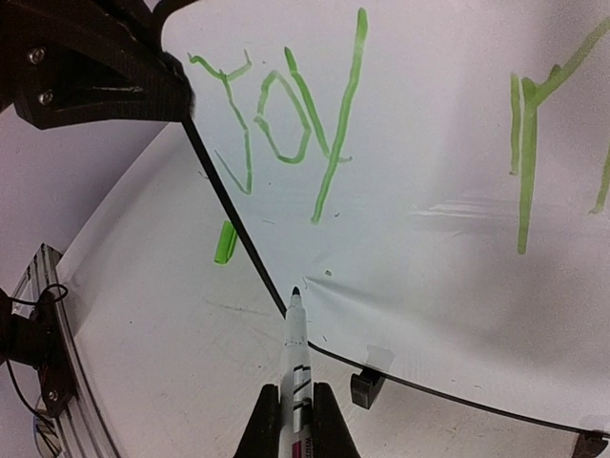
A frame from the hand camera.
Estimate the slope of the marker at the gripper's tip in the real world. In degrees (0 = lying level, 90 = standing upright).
31°
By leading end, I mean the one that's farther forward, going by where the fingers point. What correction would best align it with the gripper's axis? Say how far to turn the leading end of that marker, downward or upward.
0°
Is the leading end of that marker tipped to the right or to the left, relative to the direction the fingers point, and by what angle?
0°
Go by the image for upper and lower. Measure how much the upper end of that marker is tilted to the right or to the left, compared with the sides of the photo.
0°
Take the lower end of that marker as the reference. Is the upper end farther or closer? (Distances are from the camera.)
farther
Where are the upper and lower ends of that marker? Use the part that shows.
295,287 and 296,457
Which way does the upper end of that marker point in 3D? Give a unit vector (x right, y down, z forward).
[-0.03, -0.44, 0.90]
